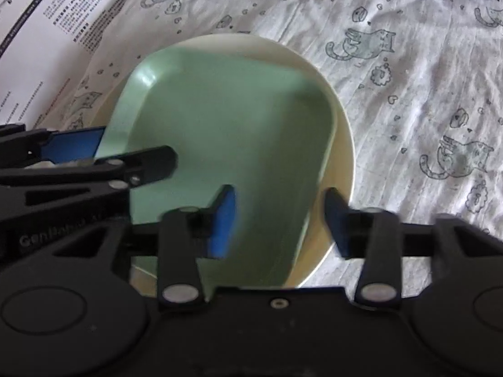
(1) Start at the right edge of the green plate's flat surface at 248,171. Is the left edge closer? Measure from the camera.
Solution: No
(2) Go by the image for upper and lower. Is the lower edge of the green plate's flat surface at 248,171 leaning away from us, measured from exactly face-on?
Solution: No
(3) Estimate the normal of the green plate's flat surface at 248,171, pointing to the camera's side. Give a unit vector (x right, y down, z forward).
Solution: (-0.30, -0.30, -0.90)
